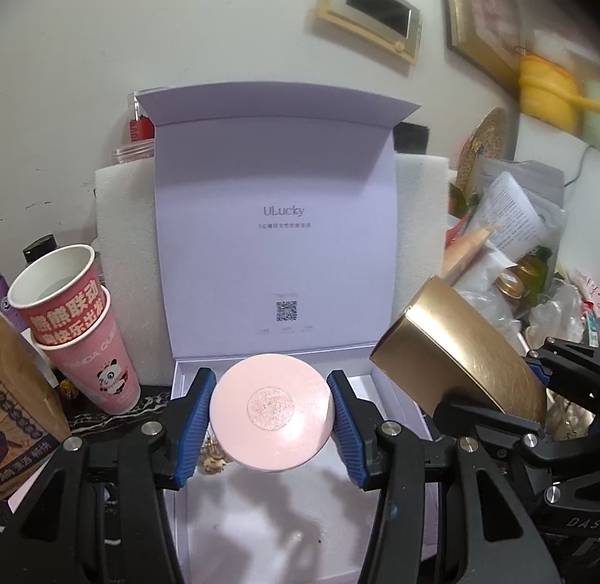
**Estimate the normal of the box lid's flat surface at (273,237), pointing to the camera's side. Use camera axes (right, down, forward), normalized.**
(0.20, 0.24, -0.95)

